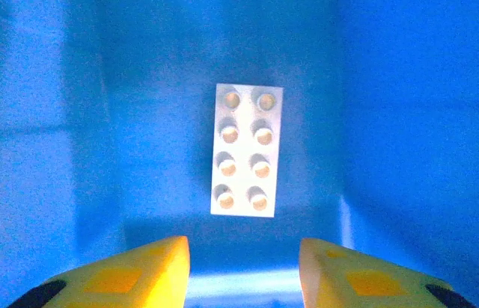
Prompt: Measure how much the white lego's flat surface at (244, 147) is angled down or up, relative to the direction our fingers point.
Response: up by 19 degrees

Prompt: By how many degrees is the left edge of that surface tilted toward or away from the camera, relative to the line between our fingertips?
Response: toward the camera by 2 degrees

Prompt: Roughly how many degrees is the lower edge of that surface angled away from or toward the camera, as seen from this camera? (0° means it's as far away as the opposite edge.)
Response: away from the camera by 8 degrees

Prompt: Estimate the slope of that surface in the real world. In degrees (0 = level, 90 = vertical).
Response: 2 degrees

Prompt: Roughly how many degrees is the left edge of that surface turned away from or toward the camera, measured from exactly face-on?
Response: toward the camera by 2 degrees

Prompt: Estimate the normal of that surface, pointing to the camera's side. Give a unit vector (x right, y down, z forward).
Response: (0.02, 0.16, -0.99)

